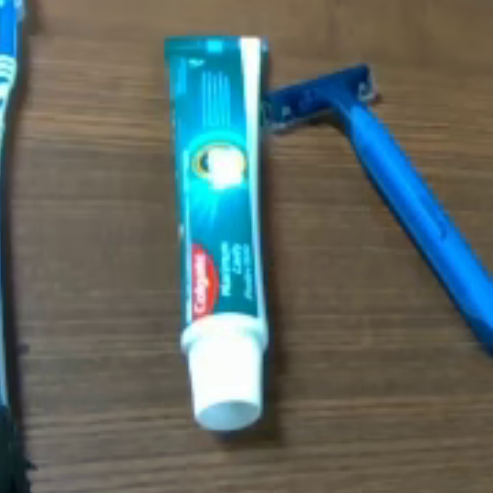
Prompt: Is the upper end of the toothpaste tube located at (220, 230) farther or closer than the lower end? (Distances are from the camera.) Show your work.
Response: Ends: upper (215, 37); lower (226, 431)
Axis, lower to upper (right, down, forward): (-0.05, -0.79, 0.61)
Result: farther

